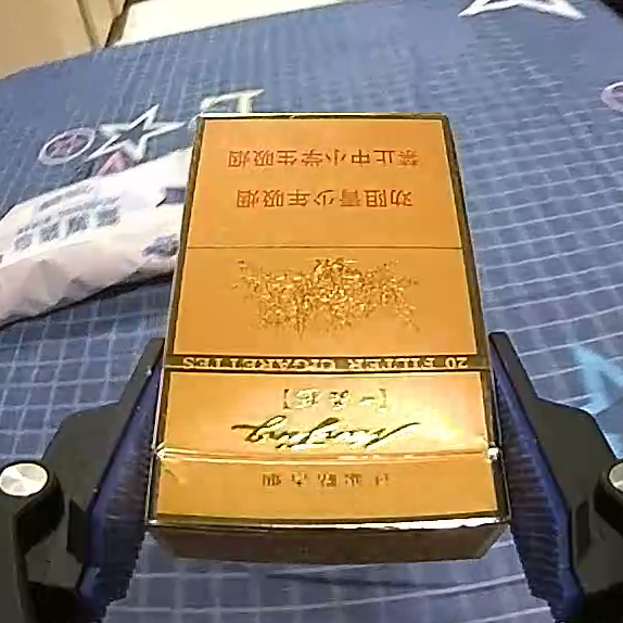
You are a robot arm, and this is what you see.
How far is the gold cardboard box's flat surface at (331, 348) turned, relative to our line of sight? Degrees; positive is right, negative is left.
1

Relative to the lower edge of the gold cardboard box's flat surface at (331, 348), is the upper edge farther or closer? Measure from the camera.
Farther

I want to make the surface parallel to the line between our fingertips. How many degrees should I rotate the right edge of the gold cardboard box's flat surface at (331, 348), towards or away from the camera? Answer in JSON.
{"turn": "none", "degrees": 0}

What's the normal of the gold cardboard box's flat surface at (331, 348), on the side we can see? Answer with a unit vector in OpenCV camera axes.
(0.00, -0.47, -0.88)

